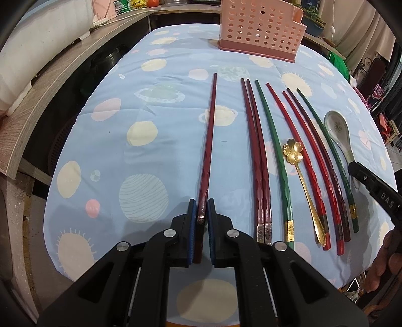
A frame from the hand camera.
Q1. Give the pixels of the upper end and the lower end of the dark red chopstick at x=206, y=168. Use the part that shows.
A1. x=215, y=73 and x=196, y=263

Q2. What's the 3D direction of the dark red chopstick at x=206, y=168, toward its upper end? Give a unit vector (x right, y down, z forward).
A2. (0.11, -0.90, 0.43)

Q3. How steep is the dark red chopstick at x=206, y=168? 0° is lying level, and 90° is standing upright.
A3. 0°.

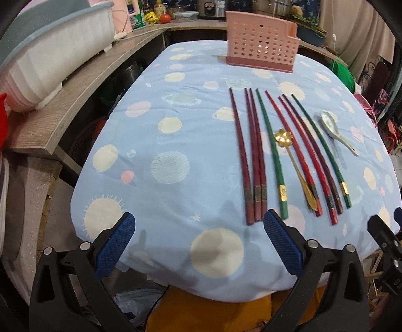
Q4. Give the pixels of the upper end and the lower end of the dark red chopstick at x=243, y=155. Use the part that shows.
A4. x=229, y=87 and x=250, y=224

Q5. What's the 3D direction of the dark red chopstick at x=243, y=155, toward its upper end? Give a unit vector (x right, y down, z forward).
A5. (0.02, -0.86, 0.51)

